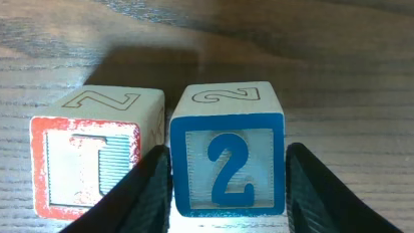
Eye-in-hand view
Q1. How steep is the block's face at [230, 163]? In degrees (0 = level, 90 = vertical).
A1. 7 deg

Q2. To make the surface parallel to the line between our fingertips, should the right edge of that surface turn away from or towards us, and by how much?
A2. turn it away from us by 1 deg

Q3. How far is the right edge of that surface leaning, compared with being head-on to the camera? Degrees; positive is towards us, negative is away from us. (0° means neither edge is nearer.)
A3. 1

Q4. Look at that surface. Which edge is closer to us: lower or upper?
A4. the upper edge

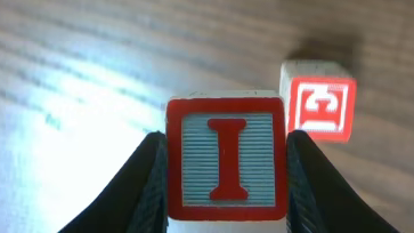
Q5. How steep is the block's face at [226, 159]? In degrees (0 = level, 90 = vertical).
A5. 16 deg

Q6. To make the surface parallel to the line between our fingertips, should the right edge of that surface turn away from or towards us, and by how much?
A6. turn it away from us by 4 deg

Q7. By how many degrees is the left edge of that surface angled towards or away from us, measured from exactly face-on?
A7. away from us by 4 deg

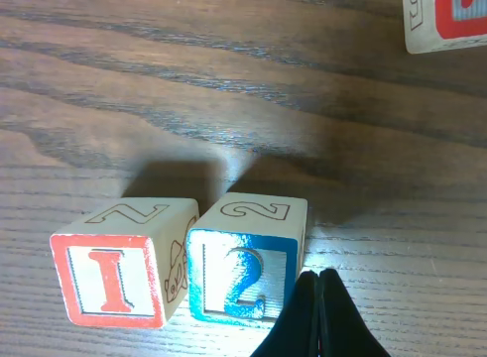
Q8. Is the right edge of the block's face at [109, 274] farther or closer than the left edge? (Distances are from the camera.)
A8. closer

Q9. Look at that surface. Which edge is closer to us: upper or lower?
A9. the upper edge

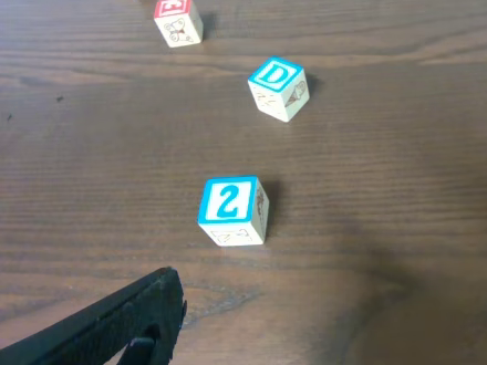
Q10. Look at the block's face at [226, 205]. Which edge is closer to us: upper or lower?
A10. the lower edge

